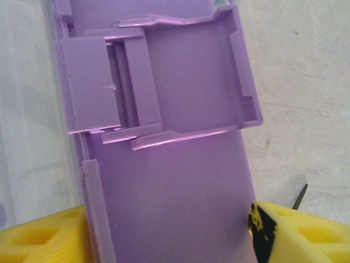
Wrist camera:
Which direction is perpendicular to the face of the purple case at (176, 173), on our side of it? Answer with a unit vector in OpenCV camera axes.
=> [0.27, -0.06, -0.96]
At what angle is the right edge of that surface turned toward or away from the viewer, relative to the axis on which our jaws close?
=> Away by 16°.
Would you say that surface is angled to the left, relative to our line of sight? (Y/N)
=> N
